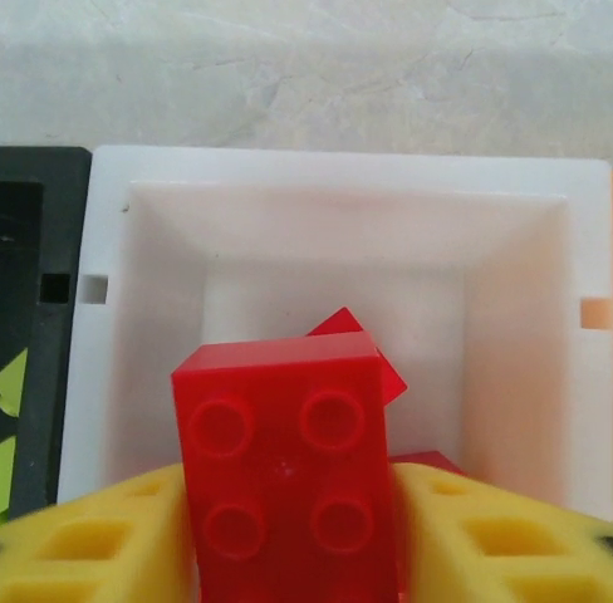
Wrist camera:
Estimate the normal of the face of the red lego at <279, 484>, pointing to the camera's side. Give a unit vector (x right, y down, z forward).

[0.02, 0.11, -0.99]

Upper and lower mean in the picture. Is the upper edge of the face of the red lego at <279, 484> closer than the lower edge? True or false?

true

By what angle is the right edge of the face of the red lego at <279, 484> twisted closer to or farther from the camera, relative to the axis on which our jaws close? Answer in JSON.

{"direction": "closer", "degrees": 1}

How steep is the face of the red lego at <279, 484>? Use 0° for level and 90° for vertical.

14 degrees

